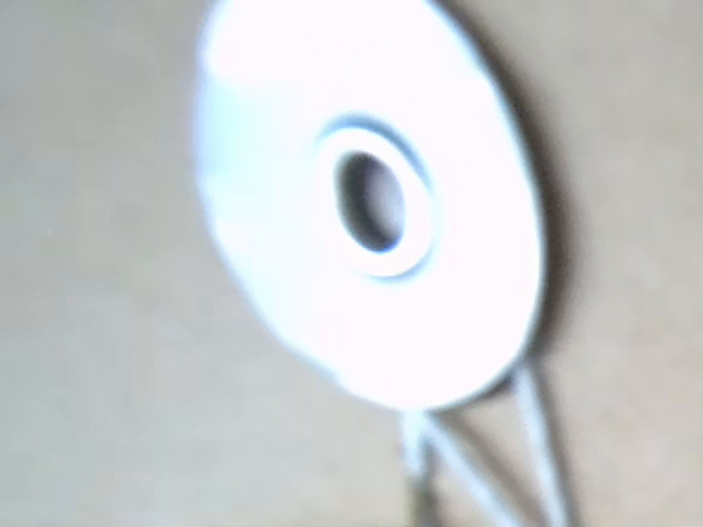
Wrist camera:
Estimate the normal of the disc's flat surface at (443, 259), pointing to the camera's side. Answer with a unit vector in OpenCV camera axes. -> (-0.71, 0.09, -0.70)
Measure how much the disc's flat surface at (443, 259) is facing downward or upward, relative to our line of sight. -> Downward by 5°
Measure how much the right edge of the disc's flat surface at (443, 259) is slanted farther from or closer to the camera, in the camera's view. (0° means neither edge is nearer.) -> Closer to the camera by 41°
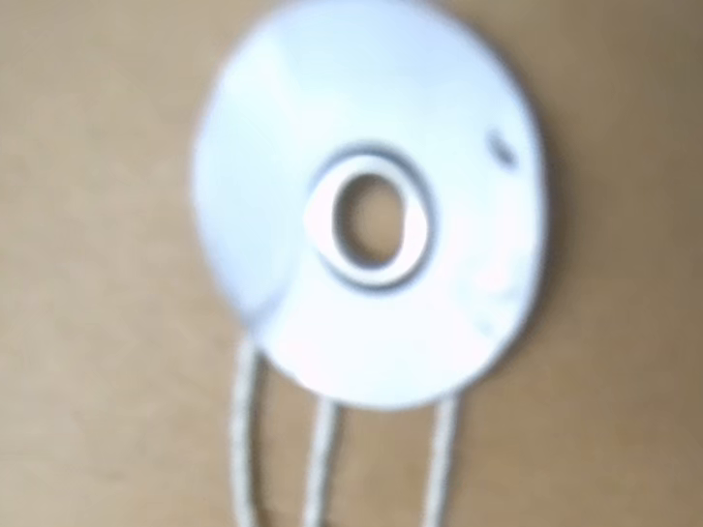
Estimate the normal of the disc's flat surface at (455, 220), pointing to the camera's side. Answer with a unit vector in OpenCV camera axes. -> (-0.14, -0.01, -0.99)
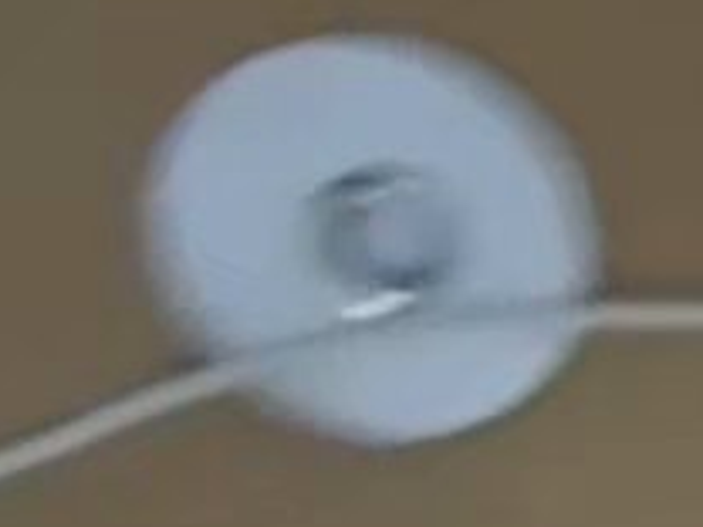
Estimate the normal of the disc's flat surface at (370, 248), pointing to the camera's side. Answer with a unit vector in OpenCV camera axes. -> (-0.17, -0.22, -0.96)
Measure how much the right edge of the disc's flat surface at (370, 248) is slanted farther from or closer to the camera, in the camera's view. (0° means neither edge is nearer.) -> Closer to the camera by 10°
